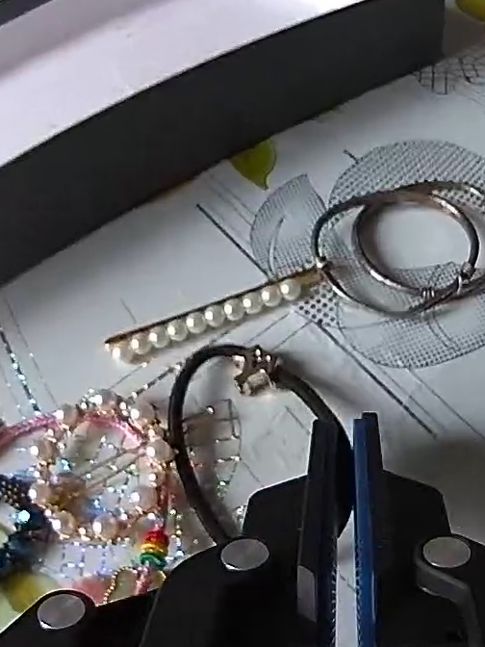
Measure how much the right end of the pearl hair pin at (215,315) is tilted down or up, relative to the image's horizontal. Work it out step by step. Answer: Ends: right (323,276); left (107,354)
Result: 20 degrees up.
